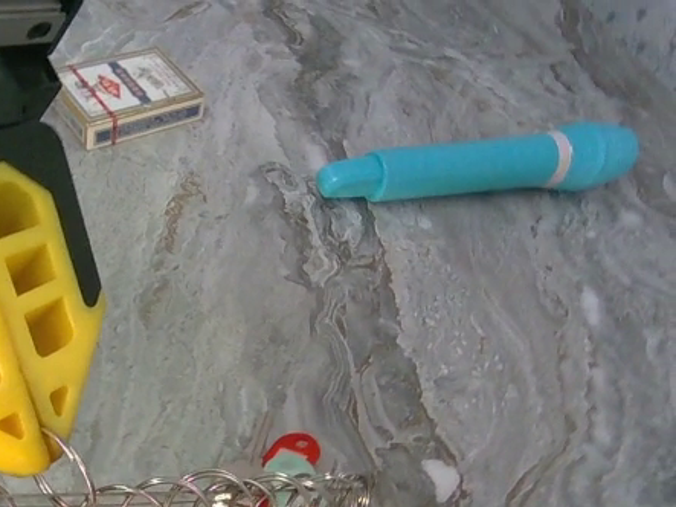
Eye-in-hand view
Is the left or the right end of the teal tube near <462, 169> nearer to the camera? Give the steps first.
Ends: right <637, 151>; left <318, 183>
Axis, left to right (right, down, forward): x=0.89, y=-0.10, z=0.45
Result: left
